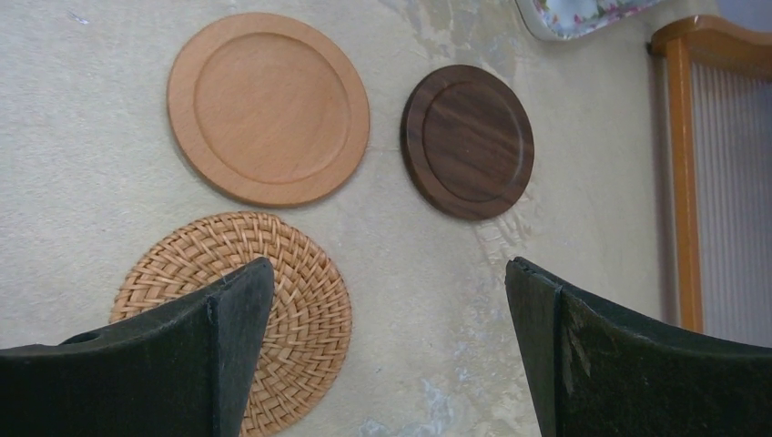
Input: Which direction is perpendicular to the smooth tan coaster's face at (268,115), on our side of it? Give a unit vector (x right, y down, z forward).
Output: [0.40, -0.07, -0.92]
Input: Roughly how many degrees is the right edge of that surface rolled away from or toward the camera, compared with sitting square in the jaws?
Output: away by 24°
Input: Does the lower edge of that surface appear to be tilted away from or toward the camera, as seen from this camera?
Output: toward
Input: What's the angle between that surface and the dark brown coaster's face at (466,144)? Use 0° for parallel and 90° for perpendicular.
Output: 1°
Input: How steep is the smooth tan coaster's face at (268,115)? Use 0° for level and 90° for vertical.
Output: 0°
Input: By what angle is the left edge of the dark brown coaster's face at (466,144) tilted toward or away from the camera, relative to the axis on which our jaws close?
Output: toward by 25°
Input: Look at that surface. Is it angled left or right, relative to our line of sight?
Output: right
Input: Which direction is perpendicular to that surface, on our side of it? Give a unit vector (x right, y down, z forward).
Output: [0.40, -0.06, -0.91]
